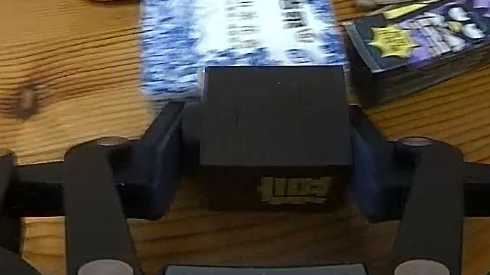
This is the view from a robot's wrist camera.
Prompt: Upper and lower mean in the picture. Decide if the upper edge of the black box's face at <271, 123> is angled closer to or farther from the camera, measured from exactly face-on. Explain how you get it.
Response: Normal (right, down, forward): x=-0.05, y=-0.48, z=-0.88
Result: Farther.

